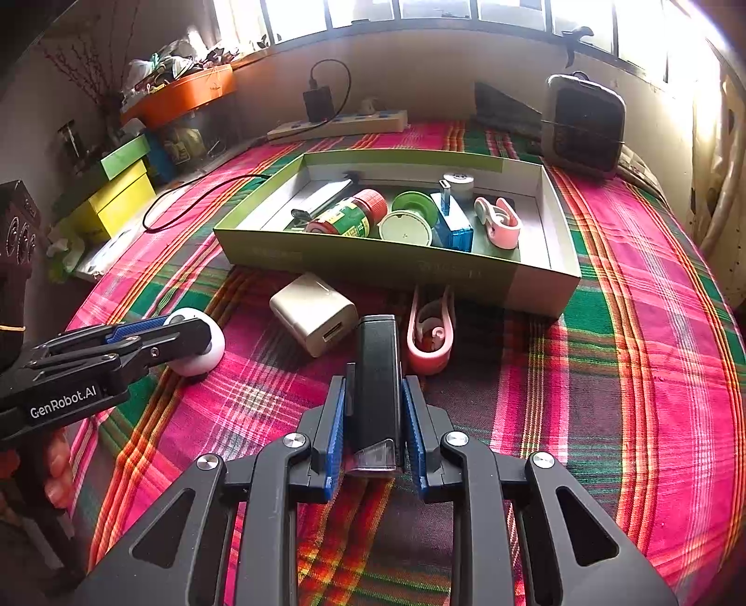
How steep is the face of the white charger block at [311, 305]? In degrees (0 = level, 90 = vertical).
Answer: 1 deg
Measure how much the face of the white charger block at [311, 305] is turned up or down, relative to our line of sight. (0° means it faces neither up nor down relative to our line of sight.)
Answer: Up by 43 deg
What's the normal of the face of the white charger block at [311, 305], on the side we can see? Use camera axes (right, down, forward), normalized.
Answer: x=-0.13, y=-0.66, z=-0.74
